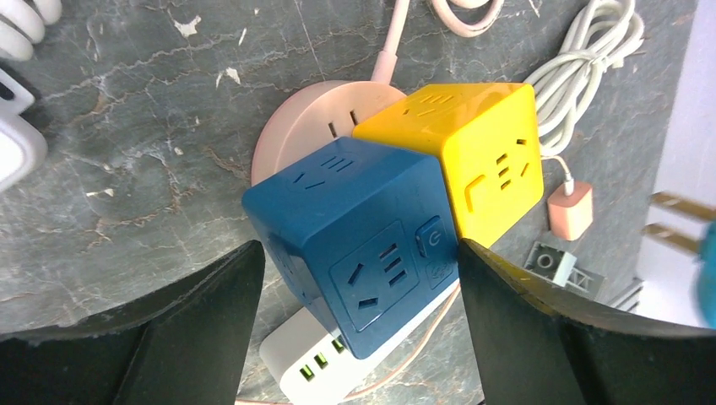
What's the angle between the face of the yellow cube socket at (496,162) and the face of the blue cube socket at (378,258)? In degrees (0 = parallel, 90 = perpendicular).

3°

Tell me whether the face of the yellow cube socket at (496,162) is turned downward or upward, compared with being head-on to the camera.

Down

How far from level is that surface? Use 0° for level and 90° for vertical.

1°

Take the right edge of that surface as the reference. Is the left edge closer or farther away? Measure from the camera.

Closer

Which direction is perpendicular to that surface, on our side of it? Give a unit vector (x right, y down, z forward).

x=0.56, y=0.23, z=-0.80

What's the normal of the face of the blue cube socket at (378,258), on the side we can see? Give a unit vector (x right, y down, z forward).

x=0.51, y=0.23, z=-0.82

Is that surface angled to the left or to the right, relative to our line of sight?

Right

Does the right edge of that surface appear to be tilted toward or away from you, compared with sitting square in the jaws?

Away

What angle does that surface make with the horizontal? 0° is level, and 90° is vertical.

3°

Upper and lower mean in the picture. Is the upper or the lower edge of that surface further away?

Lower

